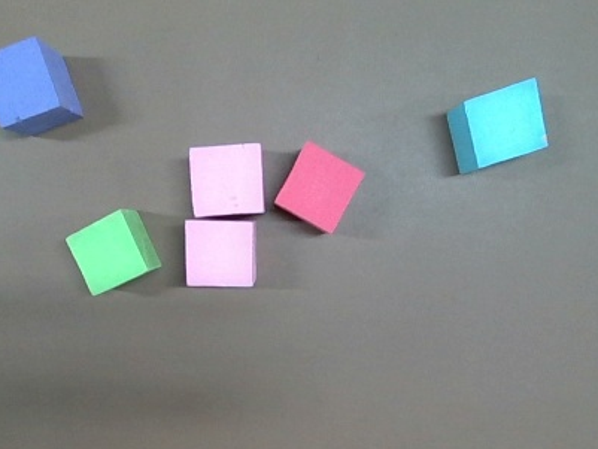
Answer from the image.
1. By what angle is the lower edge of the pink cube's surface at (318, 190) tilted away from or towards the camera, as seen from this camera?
3 degrees towards.
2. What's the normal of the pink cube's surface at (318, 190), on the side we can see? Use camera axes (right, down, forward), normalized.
(-0.02, 0.01, -1.00)
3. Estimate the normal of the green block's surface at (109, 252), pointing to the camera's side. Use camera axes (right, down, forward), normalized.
(0.02, 0.01, -1.00)
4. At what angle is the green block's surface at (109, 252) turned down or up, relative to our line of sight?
4 degrees down.
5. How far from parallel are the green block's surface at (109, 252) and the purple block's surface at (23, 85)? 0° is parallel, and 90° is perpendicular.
2 degrees.
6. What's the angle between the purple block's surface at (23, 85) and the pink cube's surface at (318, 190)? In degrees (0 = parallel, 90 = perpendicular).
3 degrees.
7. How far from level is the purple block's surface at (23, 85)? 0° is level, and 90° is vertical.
2 degrees.
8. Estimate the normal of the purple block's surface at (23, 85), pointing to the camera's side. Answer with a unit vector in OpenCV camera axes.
(0.01, 0.04, -1.00)
